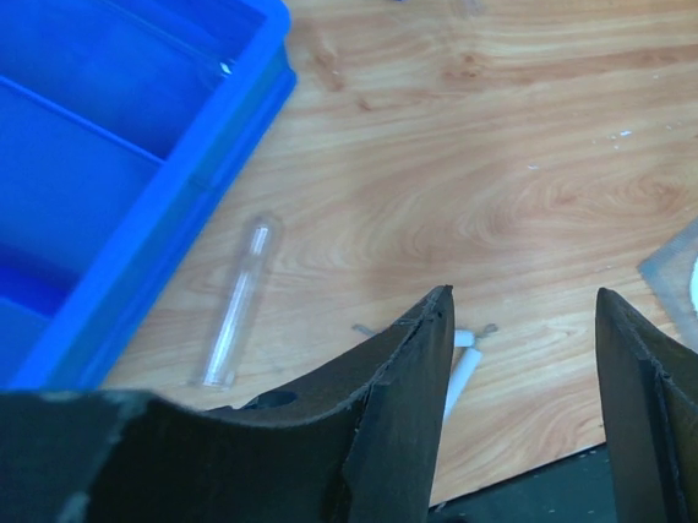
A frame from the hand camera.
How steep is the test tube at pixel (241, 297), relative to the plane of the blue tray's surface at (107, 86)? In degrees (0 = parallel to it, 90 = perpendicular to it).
0 degrees
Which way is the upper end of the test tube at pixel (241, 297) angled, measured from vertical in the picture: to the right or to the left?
to the right
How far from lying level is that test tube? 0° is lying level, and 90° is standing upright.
1 degree
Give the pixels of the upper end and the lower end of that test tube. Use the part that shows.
(267, 214) and (214, 387)
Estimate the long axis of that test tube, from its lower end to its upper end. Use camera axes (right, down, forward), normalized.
x=0.25, y=-0.97, z=0.04
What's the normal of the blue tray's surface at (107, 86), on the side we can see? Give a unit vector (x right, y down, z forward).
x=-0.01, y=-0.04, z=-1.00
